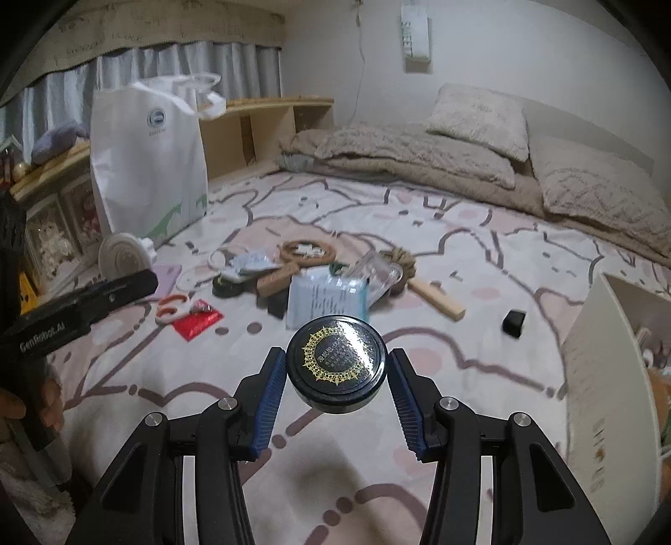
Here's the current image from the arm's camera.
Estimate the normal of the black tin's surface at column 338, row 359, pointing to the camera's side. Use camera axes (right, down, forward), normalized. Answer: [-0.01, -0.75, -0.67]
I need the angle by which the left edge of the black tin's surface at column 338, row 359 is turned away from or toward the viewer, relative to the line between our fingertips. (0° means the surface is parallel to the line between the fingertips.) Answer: 0°
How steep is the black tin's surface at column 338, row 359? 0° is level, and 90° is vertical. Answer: 8°
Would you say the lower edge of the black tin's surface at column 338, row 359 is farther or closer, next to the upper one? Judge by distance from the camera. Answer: closer
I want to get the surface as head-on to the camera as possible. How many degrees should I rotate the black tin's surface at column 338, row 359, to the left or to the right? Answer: 0°
